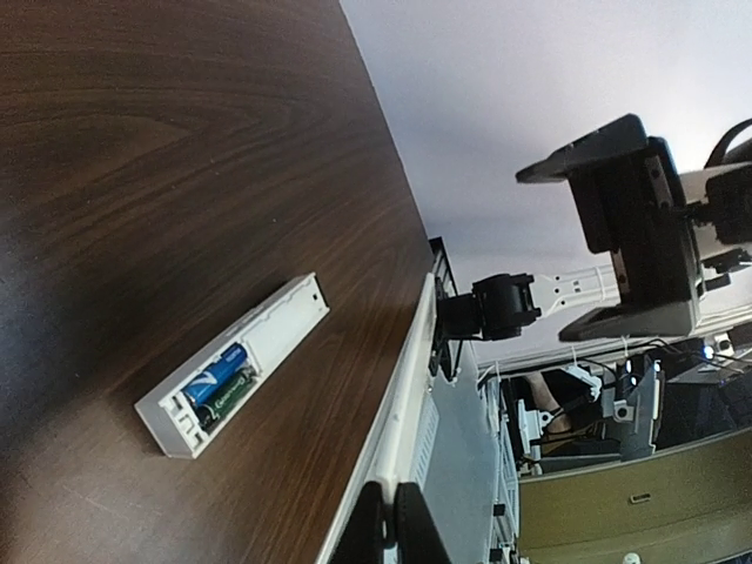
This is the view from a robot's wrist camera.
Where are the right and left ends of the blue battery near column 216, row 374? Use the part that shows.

column 244, row 349 and column 189, row 400

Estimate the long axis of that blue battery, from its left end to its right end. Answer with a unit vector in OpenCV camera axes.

x=0.31, y=-0.37, z=0.88

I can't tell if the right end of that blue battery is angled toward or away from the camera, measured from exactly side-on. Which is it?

Away

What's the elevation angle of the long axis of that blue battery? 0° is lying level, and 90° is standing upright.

2 deg

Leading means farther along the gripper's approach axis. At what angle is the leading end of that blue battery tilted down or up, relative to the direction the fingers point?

0 deg

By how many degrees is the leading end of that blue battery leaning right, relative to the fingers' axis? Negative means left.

16

